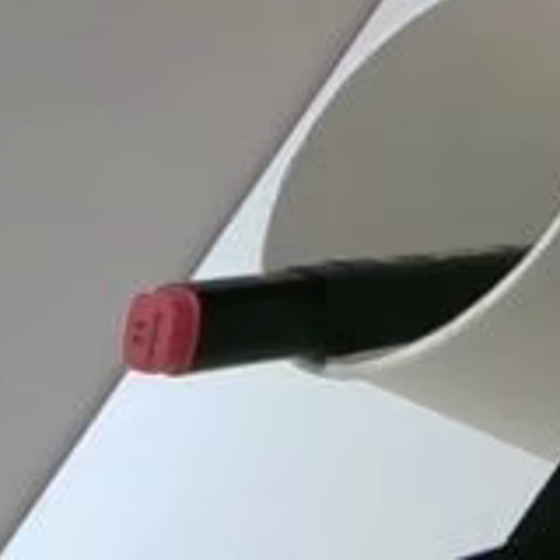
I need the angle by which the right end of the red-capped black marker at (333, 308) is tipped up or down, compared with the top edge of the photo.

8 degrees up

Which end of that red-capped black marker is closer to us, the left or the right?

the left end

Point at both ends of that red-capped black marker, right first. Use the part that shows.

(524, 280) and (123, 338)

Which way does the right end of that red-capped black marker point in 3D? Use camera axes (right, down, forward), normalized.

(0.79, -0.04, 0.61)

